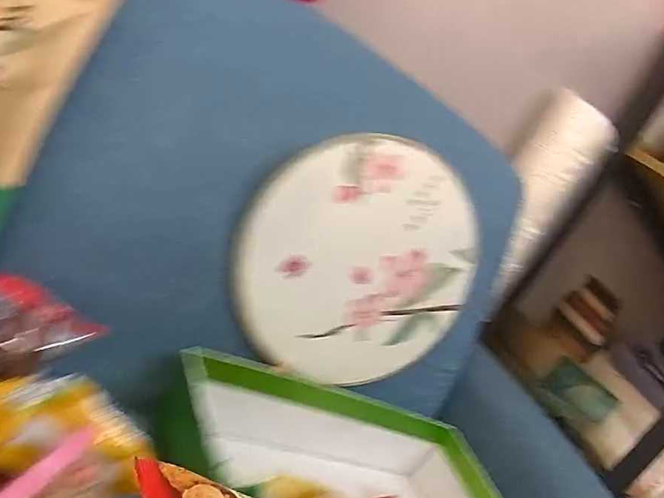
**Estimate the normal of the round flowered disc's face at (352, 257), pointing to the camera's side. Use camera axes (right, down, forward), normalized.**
(0.42, 0.29, -0.86)

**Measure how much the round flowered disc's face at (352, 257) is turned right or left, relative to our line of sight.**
28° right

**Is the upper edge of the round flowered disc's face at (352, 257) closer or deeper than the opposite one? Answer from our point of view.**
closer

